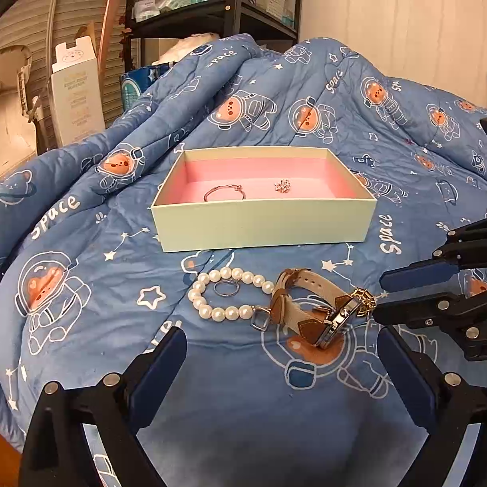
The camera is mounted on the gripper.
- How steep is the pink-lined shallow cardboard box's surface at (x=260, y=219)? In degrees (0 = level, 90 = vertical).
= 90 deg.
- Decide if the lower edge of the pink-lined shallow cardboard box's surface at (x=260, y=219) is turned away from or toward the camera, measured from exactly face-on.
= Away.
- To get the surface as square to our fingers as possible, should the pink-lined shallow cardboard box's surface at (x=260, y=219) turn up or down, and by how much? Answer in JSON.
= {"turn": "up", "degrees": 28}
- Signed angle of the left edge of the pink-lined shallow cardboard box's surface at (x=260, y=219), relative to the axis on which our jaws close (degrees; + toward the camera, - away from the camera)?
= 9
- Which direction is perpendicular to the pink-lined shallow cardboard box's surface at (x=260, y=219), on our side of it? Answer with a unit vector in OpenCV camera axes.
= [0.04, 0.63, -0.77]
